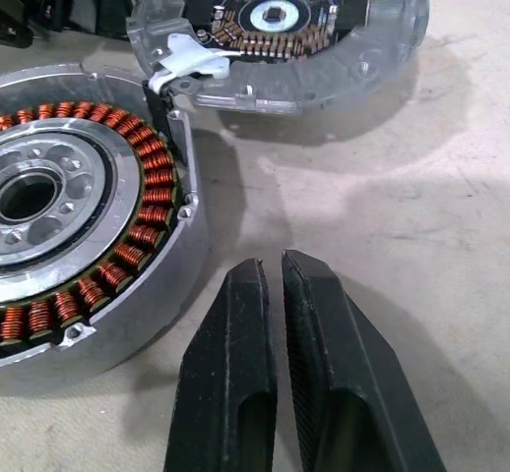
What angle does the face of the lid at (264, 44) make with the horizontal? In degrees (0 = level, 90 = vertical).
3 deg.

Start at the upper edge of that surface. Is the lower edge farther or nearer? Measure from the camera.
Nearer.

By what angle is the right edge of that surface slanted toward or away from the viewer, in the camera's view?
3 deg toward.

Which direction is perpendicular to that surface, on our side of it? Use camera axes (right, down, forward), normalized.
(-0.03, -0.55, -0.84)

